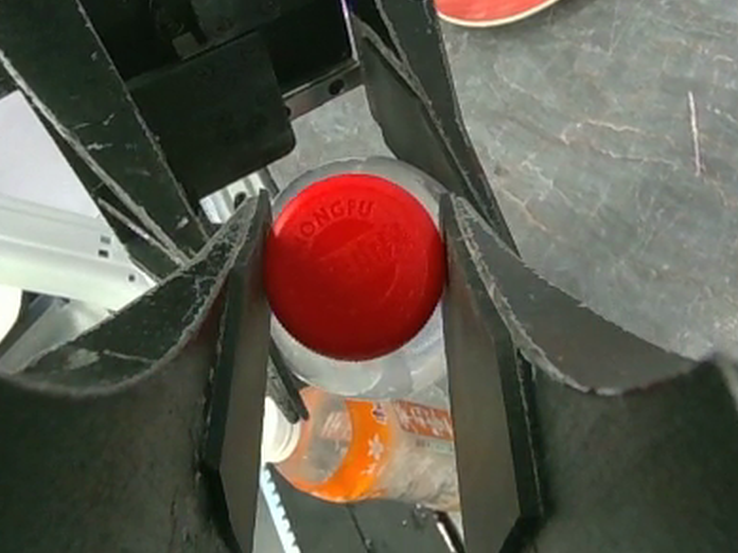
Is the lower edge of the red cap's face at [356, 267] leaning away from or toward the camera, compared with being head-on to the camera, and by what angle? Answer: 1° toward the camera
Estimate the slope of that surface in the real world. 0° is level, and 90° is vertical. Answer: 36°
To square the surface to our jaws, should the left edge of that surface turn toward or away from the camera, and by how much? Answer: Turn it 1° toward the camera
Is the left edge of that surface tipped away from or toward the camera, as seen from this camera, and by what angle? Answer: 2° away from the camera
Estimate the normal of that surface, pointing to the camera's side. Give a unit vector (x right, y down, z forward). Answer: [-0.03, -0.01, -1.00]
